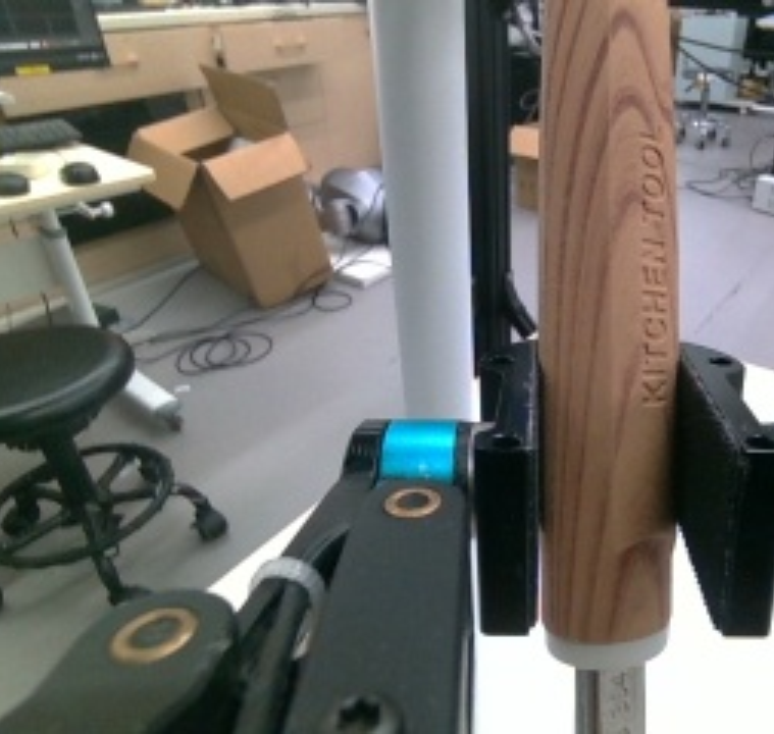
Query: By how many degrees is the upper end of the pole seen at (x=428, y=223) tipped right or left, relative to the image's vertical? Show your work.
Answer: Ends: upper (x=417, y=0); lower (x=438, y=420)
Result: left by 3 degrees
